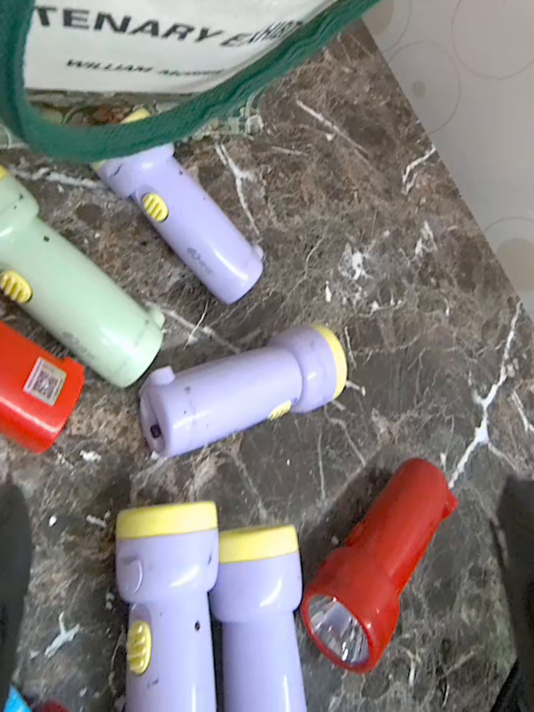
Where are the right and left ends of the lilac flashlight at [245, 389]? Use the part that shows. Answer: [344, 352] and [142, 428]
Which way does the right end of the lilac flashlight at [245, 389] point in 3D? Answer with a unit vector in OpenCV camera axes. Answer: (0.77, -0.24, 0.59)
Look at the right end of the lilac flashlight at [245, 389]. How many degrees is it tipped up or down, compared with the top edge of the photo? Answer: Up by 20 degrees
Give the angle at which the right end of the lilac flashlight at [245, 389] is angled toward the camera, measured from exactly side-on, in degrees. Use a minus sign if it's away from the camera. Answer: -34
